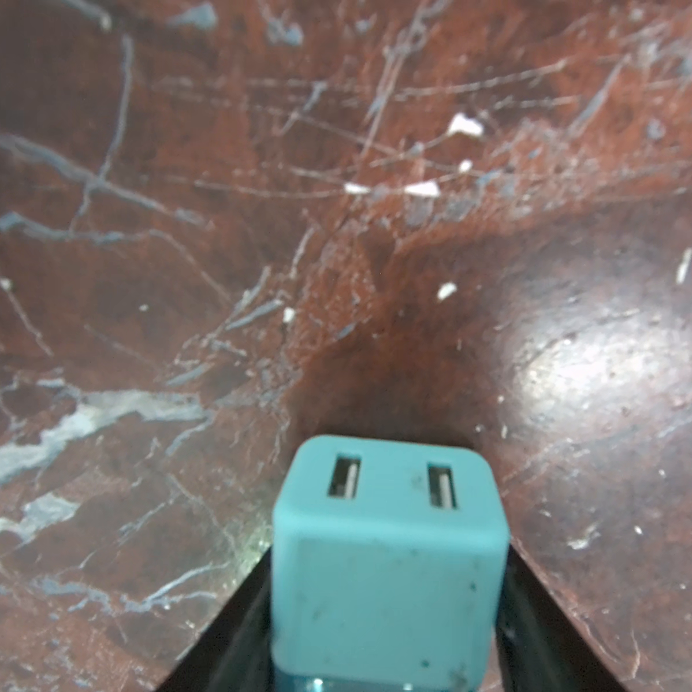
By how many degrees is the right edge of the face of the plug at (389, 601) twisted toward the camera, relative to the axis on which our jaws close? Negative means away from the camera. 1
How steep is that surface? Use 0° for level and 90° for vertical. 9°
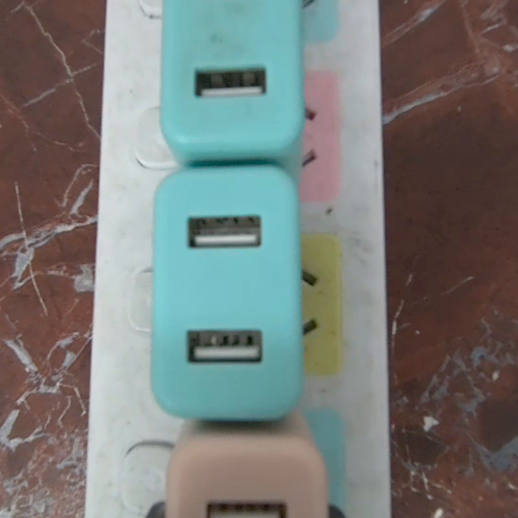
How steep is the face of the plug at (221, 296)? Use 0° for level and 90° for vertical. 1°
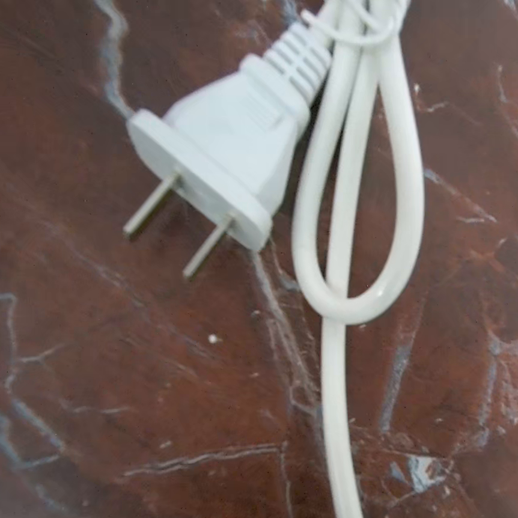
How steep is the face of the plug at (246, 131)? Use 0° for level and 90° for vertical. 7°
